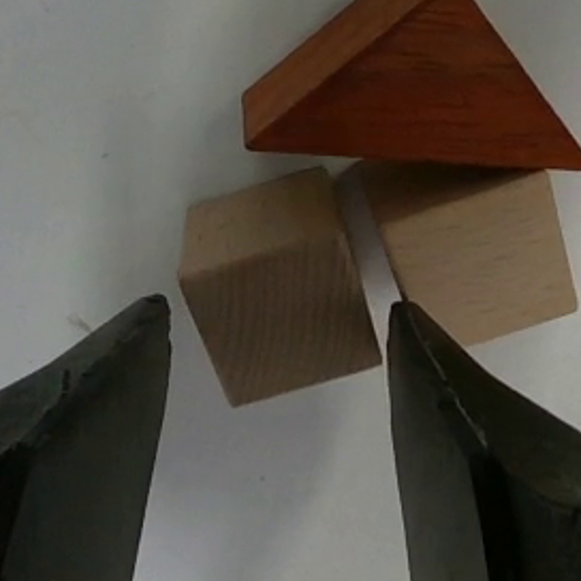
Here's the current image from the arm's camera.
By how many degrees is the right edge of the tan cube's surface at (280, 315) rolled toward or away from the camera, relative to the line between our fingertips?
5° away
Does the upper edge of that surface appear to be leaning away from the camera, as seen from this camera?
Nope
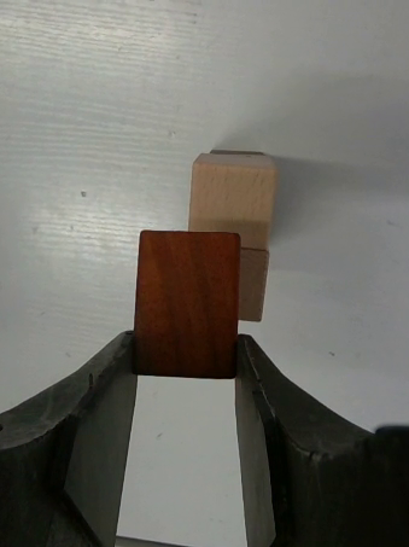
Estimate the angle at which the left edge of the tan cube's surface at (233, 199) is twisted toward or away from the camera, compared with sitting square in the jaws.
4° away
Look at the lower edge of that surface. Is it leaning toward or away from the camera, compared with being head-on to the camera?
Away
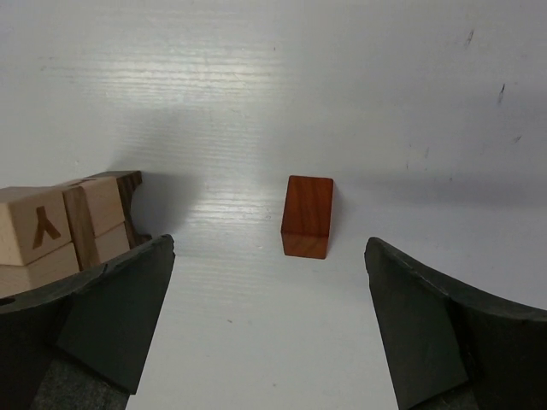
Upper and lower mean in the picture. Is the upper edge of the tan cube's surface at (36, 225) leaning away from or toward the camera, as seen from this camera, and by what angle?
2° toward
